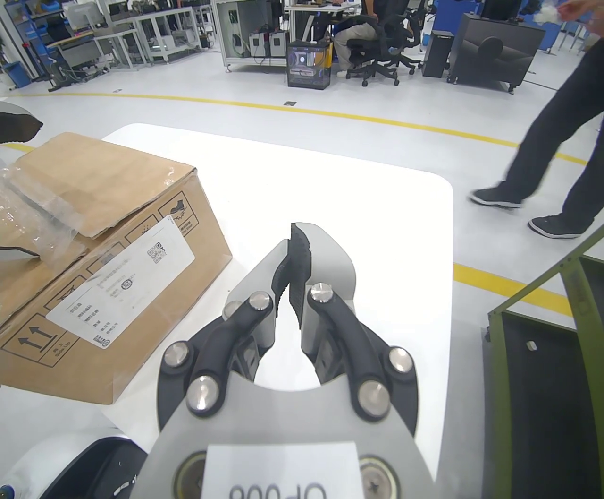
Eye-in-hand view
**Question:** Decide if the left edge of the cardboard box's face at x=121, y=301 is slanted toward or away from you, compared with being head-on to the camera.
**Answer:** toward me

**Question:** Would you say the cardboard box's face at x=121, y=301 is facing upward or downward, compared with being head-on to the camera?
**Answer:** downward

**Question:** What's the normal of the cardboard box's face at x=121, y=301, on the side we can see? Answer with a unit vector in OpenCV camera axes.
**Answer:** x=0.88, y=0.36, z=-0.31

